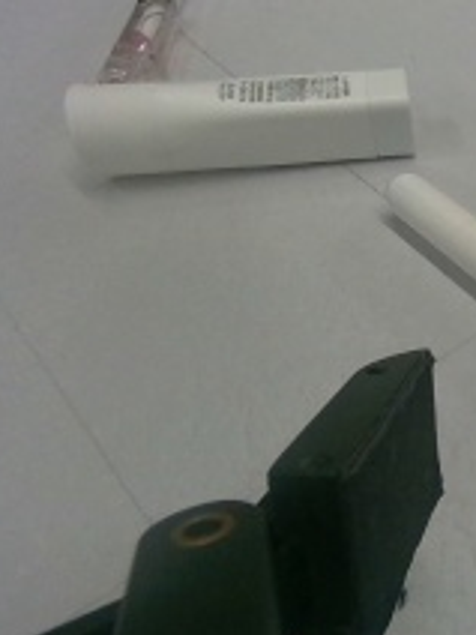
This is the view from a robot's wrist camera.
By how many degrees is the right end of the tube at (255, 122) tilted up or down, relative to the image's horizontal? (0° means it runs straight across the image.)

up by 5°

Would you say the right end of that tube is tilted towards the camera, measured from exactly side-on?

yes

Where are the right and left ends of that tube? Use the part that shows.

(411, 108) and (70, 137)

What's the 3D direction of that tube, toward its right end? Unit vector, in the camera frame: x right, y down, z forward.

[0.95, -0.16, -0.25]

